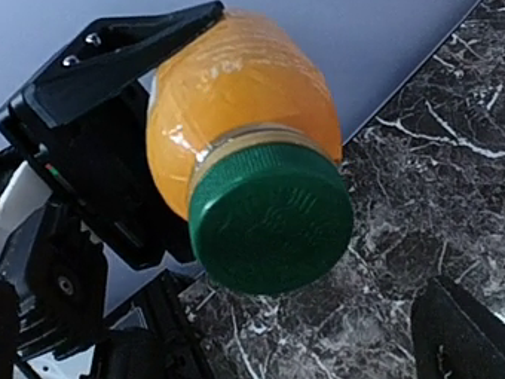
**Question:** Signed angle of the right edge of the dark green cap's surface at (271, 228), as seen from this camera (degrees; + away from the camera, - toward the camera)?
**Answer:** 12

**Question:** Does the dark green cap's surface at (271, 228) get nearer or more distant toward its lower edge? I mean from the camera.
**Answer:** More distant.

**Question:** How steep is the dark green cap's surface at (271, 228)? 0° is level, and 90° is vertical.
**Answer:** 77°.

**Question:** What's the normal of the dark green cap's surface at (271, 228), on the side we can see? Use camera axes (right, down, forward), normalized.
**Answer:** (0.14, 0.46, -0.88)

